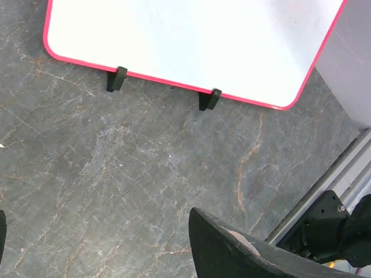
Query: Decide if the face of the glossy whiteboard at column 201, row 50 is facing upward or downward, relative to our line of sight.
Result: Down
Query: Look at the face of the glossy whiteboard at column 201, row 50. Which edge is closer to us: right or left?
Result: Left
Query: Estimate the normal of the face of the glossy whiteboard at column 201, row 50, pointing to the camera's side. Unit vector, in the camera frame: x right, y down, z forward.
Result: [0.46, 0.38, -0.80]
